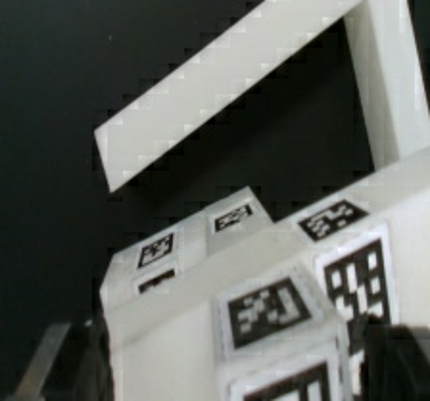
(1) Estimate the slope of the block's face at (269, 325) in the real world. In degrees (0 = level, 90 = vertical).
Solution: 89°
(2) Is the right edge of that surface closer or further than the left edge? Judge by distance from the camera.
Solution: closer
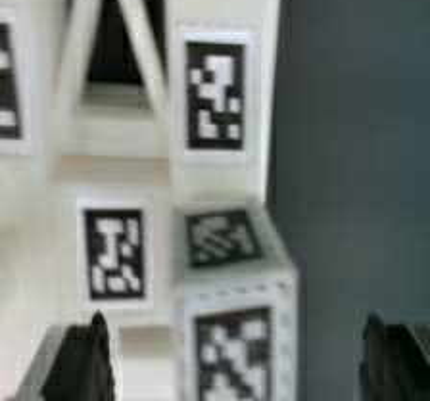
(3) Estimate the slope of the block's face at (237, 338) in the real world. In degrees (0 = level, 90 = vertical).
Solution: 2°
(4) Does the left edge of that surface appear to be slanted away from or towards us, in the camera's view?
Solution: towards
